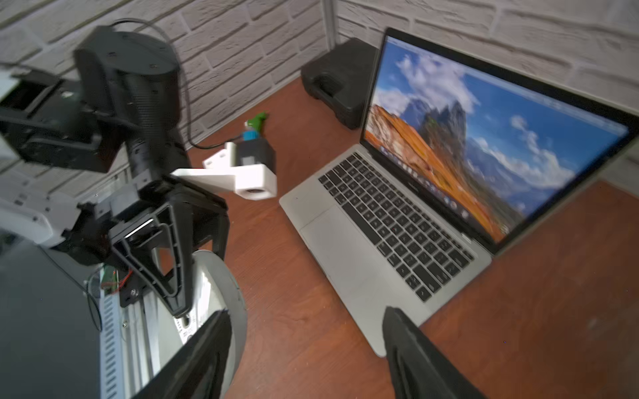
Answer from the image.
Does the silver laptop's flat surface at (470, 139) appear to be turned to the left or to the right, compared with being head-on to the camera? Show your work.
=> Normal (right, down, forward): [-0.84, 0.39, -0.37]
Result: left
